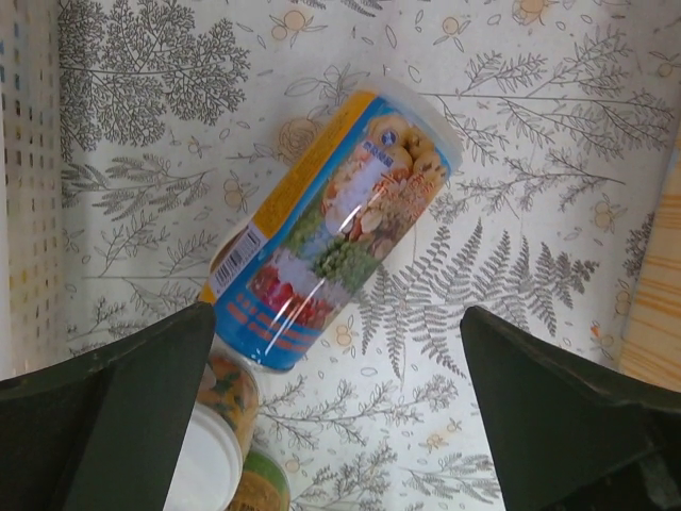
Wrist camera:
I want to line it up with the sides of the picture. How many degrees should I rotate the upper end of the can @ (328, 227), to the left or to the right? turn it left by 38 degrees
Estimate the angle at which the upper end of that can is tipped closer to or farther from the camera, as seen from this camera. closer by 4 degrees
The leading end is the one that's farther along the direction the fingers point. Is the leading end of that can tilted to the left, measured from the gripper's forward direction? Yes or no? no
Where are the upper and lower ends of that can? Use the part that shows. (427, 102) and (232, 350)
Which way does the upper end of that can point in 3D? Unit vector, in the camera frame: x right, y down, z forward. x=0.62, y=-0.78, z=-0.10
